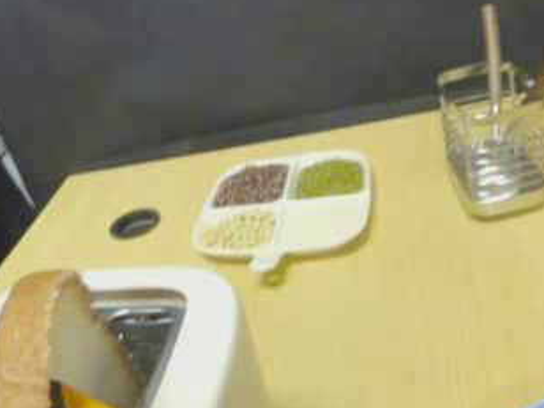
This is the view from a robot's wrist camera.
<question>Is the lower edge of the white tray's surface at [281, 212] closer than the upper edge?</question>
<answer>yes</answer>
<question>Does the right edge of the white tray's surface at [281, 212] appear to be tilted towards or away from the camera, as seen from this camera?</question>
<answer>towards</answer>
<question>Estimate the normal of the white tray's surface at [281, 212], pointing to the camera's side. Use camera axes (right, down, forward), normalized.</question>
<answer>(-0.22, -0.81, -0.55)</answer>
